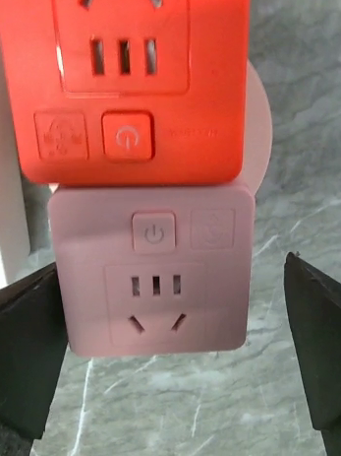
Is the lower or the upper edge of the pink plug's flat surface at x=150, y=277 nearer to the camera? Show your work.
Normal (right, down, forward): x=-0.03, y=0.38, z=-0.92
Result: the upper edge

